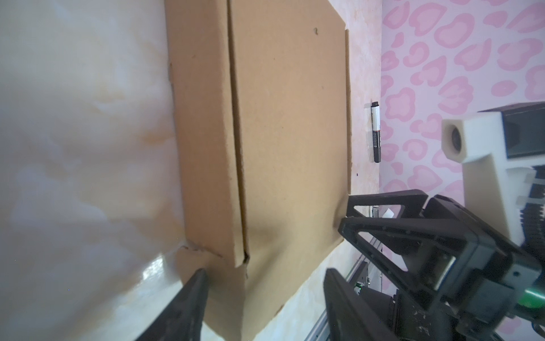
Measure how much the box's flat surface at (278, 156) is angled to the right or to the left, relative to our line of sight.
To the right by 53 degrees
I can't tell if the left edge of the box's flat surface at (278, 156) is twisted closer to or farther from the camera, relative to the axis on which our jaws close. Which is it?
Closer to the camera
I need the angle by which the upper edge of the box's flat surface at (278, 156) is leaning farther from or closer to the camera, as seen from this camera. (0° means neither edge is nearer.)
Closer to the camera by 2 degrees
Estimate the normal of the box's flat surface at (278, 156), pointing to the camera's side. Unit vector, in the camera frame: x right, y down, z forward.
x=0.78, y=0.06, z=-0.62
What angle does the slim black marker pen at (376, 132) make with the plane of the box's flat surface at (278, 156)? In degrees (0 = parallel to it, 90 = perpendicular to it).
0 degrees
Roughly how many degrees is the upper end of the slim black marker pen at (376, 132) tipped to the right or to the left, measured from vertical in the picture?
To the left by 2 degrees
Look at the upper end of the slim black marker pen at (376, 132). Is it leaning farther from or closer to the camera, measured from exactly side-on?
Closer to the camera
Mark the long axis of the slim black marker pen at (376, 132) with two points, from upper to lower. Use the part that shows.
(375, 101) and (377, 162)
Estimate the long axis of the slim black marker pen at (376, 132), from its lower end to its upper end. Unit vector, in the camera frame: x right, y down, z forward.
x=-0.23, y=-0.90, z=-0.36
